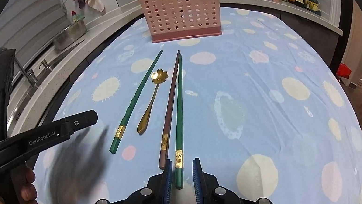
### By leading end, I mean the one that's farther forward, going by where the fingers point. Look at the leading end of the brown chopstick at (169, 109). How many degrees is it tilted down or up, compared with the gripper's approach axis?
43° up

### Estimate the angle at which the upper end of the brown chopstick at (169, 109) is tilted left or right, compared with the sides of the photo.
8° right

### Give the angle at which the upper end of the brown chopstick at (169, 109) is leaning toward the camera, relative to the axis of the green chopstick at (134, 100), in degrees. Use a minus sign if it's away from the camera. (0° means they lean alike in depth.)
-3

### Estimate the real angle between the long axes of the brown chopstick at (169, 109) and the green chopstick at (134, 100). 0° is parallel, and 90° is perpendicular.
7°

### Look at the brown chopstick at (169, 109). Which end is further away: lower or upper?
the upper end

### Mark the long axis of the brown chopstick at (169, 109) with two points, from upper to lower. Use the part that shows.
(179, 50) and (162, 169)

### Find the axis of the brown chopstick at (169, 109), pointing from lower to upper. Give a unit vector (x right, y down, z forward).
[0.06, -0.73, 0.68]

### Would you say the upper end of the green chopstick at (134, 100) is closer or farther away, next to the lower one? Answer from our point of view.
farther away

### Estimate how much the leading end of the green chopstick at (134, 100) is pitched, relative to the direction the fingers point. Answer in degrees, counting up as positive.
44

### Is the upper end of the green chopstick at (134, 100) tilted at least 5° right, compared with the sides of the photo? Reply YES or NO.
YES

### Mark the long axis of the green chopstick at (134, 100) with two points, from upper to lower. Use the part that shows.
(162, 49) and (111, 153)

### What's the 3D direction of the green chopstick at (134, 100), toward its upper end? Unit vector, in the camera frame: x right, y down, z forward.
[0.18, -0.74, 0.65]

